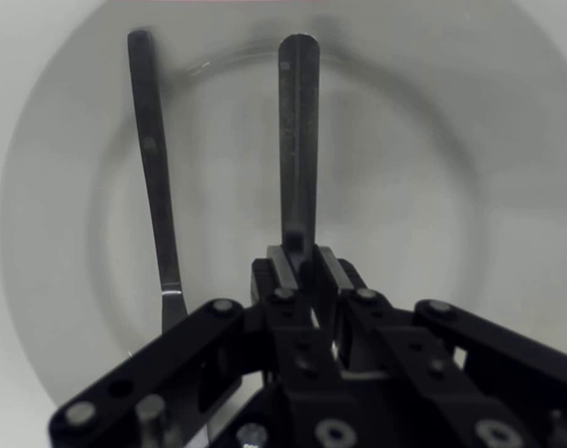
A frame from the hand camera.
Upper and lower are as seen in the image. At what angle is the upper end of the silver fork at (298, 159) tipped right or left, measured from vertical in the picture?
0 deg
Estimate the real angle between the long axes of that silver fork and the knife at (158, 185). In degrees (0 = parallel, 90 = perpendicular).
7 deg
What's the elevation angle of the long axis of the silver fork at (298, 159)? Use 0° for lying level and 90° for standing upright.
1 deg
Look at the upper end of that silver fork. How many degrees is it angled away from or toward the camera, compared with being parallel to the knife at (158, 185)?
1 deg toward
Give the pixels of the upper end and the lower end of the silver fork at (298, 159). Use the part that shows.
(298, 34) and (298, 274)
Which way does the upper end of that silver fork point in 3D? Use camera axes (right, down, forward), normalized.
[0.00, -0.99, -0.10]
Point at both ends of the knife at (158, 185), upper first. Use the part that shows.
(136, 29) and (178, 331)
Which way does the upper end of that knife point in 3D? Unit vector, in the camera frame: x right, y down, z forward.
[-0.12, -0.99, -0.08]
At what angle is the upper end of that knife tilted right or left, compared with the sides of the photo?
8 deg left
